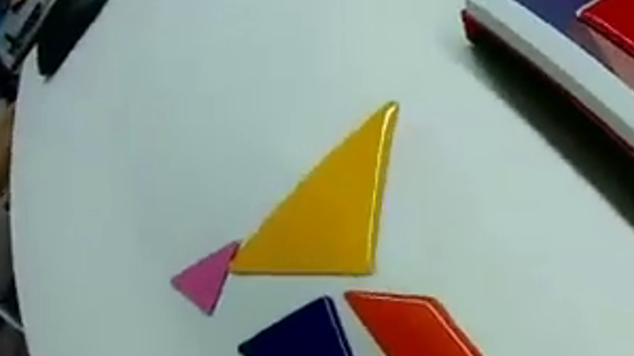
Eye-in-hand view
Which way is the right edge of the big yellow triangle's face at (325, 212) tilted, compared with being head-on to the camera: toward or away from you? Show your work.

Normal (right, down, forward): (-0.49, -0.36, -0.80)
Result: toward me

